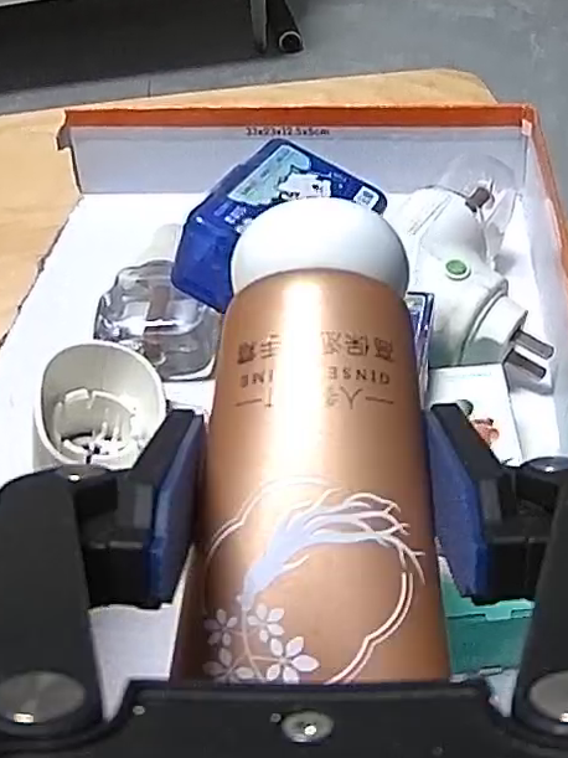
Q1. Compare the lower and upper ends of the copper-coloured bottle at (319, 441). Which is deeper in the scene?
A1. Upper

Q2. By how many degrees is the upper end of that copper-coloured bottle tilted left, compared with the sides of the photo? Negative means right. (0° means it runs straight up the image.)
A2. 0

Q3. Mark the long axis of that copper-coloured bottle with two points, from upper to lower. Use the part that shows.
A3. (319, 197) and (319, 684)

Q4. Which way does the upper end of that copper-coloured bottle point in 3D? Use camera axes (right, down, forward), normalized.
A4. [0.02, -0.79, 0.61]

